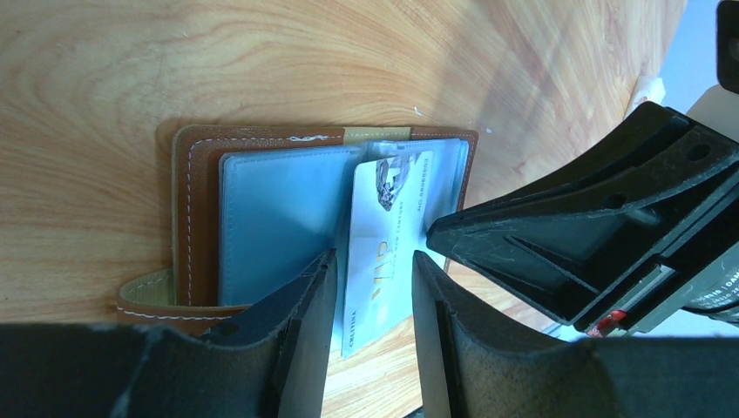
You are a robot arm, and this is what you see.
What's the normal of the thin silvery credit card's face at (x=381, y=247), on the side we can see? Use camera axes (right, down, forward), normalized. (0.76, 0.25, -0.60)
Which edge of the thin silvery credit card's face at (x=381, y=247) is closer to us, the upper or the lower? The upper edge.
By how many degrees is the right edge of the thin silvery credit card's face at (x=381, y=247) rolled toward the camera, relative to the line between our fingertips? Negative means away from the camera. -50
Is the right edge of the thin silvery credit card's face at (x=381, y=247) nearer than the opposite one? Nope.
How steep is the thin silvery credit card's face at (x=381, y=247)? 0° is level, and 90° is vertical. 4°.
